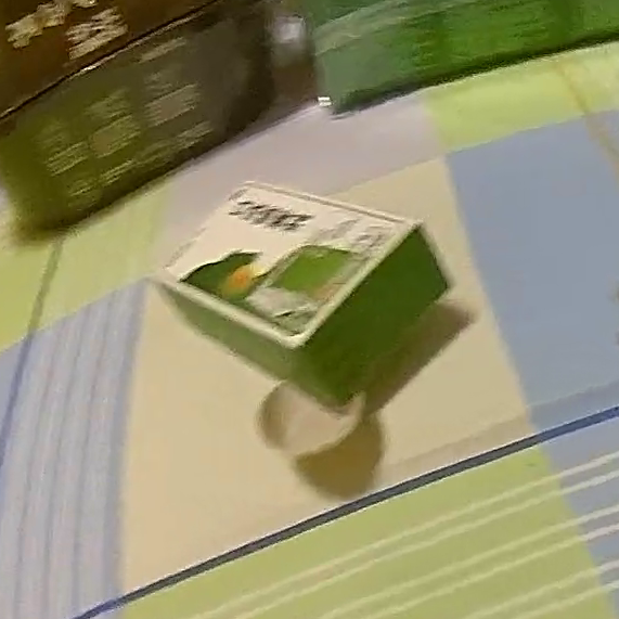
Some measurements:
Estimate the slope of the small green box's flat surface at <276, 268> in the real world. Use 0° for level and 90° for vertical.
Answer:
9°
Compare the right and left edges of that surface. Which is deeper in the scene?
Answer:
left
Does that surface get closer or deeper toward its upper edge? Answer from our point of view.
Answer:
deeper
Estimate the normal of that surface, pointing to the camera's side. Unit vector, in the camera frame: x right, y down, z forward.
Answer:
[-0.49, -0.66, -0.57]
